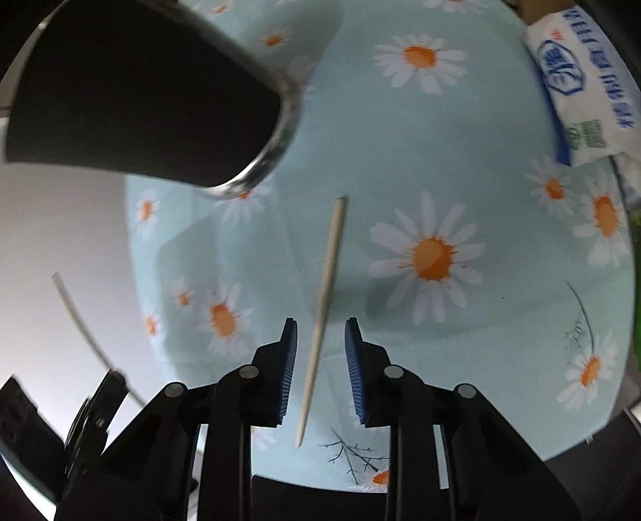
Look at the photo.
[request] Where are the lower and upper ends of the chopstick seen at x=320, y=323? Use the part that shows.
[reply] x=297, y=448 and x=341, y=196
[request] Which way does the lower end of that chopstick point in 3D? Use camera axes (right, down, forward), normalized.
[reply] x=-0.15, y=0.98, z=0.13
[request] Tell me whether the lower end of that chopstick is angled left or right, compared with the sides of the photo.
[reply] Left.
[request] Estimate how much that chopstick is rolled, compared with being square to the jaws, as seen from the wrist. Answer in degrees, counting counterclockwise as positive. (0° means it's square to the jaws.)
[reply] -9
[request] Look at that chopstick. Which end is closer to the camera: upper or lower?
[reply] Upper.
